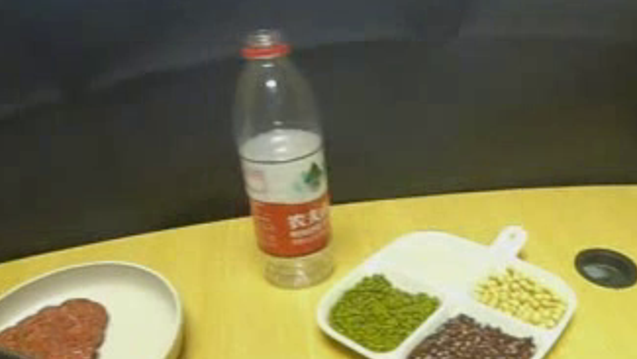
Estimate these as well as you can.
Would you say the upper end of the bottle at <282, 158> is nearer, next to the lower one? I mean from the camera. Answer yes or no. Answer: yes
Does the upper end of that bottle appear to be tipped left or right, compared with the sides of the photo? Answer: left
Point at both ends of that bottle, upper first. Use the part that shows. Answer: <262, 30> and <300, 287>
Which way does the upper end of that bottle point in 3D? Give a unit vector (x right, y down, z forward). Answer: [-0.09, -0.96, -0.28]
